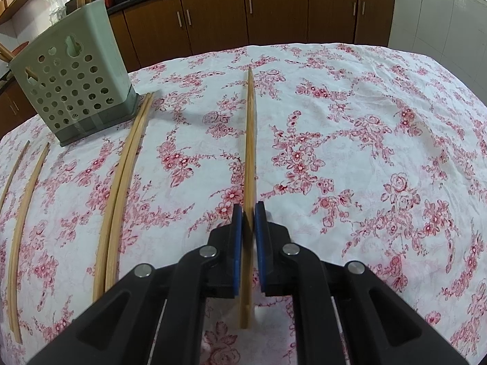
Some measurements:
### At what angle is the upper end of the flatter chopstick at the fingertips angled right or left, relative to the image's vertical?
2 degrees right

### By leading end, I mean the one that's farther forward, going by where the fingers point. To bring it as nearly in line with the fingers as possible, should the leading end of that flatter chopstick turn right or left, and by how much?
Turn it 2 degrees left

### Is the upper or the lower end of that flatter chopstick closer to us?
The lower end

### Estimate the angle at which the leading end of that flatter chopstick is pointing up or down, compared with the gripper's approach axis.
35 degrees up

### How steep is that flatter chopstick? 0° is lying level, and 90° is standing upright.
0 degrees

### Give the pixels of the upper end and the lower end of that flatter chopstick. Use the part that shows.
(252, 67) and (245, 328)

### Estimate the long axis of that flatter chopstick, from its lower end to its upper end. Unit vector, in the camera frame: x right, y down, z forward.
(0.04, -0.83, 0.56)

